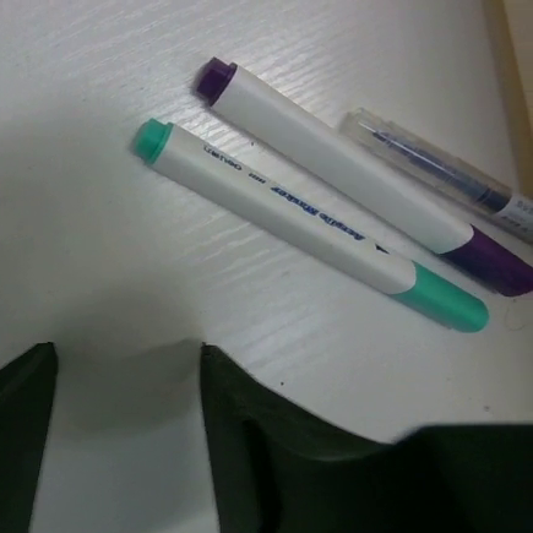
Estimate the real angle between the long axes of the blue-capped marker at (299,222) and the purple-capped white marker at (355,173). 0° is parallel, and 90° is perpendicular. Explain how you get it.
Ends: left (138,132); right (484,326)
Axis, right to left (right, down, forward): (-0.82, -0.45, -0.36)
Other ends: right (528,293); left (203,69)
Other axis, left to right: (0.79, 0.51, 0.35)
Result: 4 degrees
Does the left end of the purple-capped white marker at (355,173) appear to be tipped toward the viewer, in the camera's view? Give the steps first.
Ends: left (203,69); right (528,293)
Axis, right to left (right, down, forward): (-0.79, -0.51, -0.35)
Result: yep
